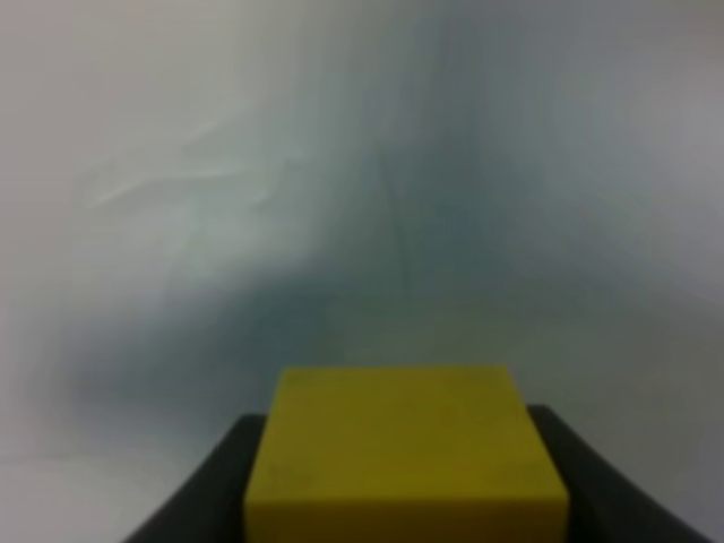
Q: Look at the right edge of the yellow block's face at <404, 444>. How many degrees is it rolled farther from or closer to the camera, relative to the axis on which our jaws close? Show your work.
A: Normal (right, down, forward): (-0.01, -0.95, -0.31)
Line between the fingertips: (1.00, 0.01, 0.03)
Result: Closer to the camera by 2°
